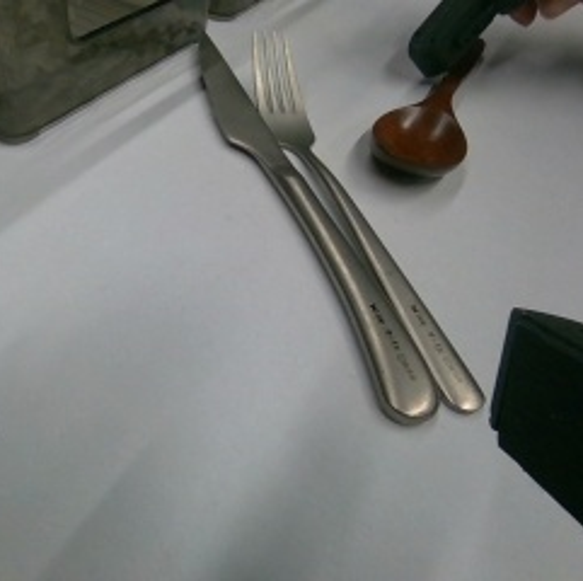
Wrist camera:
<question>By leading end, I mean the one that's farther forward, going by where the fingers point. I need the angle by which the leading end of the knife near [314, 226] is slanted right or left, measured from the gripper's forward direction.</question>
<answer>21° left</answer>
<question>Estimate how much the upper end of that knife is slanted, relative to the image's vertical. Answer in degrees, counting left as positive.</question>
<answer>33</answer>
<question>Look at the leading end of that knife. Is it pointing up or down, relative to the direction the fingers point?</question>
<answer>Up</answer>
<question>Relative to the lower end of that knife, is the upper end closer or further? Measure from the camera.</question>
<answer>Further</answer>
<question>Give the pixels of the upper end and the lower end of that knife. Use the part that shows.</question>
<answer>[194, 42] and [435, 413]</answer>
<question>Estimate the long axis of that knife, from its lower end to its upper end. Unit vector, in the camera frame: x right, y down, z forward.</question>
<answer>x=-0.40, y=-0.74, z=0.53</answer>
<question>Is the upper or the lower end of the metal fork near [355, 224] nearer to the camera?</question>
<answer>Lower</answer>
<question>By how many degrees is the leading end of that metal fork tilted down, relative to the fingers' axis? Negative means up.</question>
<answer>-33</answer>
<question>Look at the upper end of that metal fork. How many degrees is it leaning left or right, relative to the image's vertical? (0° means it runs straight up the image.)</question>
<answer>33° left</answer>
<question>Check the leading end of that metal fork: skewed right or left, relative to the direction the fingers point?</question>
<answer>Left</answer>
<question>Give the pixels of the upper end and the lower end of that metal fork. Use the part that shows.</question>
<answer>[240, 46] and [474, 410]</answer>
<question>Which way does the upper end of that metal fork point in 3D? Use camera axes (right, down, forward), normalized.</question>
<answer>x=-0.35, y=-0.75, z=0.56</answer>
